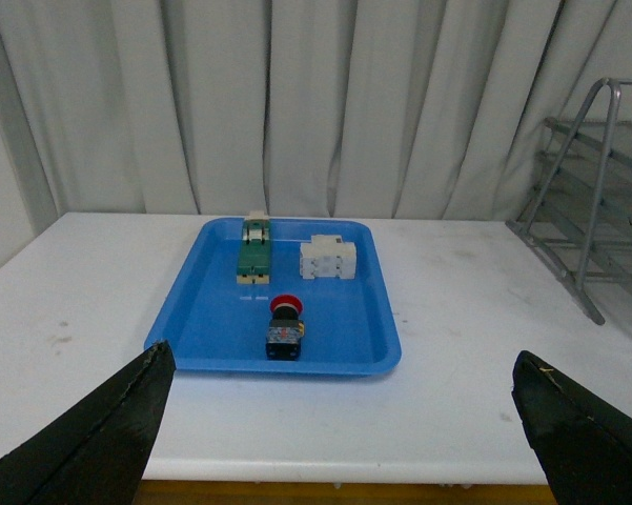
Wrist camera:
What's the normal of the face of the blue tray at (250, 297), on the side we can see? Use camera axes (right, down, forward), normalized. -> (0.04, -0.86, -0.51)
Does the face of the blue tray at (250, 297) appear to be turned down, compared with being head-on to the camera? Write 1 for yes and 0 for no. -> 0
